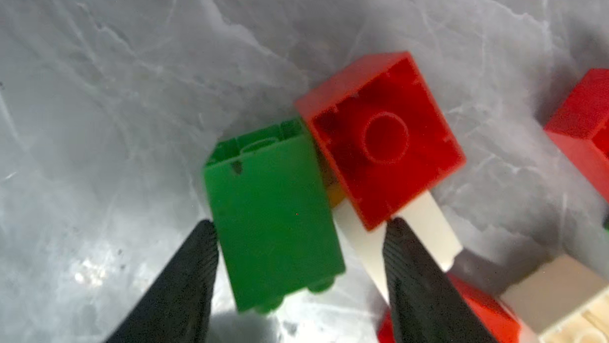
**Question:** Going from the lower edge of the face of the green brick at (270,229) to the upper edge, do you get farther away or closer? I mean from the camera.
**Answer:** closer

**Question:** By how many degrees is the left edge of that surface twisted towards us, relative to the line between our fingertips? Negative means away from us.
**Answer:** 5

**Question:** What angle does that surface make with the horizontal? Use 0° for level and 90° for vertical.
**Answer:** 1 degree

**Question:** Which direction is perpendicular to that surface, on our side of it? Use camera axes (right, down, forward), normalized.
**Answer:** x=0.10, y=0.30, z=-0.95

